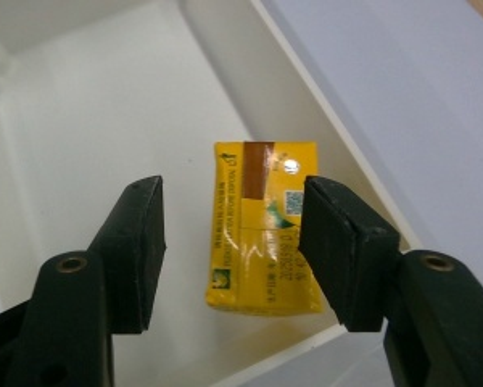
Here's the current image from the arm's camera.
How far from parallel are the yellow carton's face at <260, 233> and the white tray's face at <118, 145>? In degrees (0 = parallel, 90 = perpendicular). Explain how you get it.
Normal (right, down, forward): [-0.03, -0.25, -0.97]
Other normal: [0.02, -0.33, -0.95]
Result: 5 degrees
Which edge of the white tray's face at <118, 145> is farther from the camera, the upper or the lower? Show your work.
Normal (right, down, forward): [0.02, -0.33, -0.95]
Result: upper
